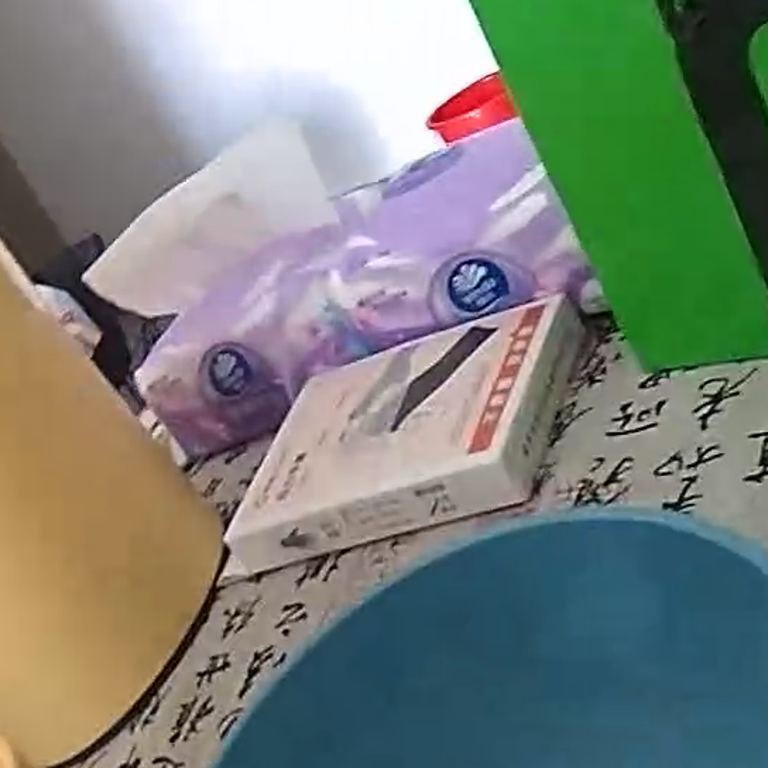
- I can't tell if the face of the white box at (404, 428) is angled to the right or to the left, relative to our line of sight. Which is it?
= To the left
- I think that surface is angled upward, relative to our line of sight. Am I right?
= Yes
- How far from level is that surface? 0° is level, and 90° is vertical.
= 2°
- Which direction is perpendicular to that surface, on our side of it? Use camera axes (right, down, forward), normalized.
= [-0.54, -0.72, -0.43]
